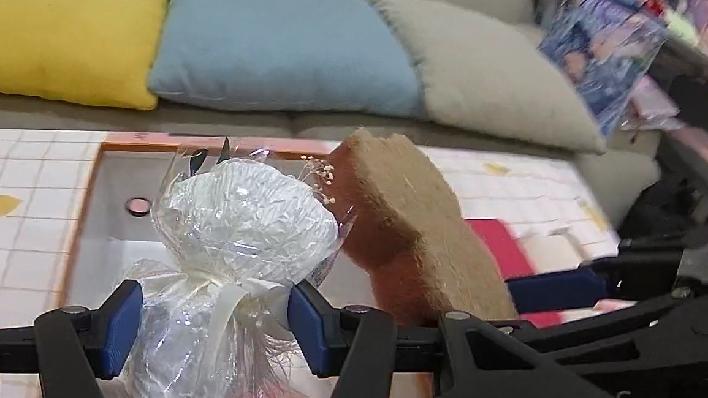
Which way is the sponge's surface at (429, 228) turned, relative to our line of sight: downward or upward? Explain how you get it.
Normal (right, down, forward): (0.63, -0.57, -0.53)
Result: Up
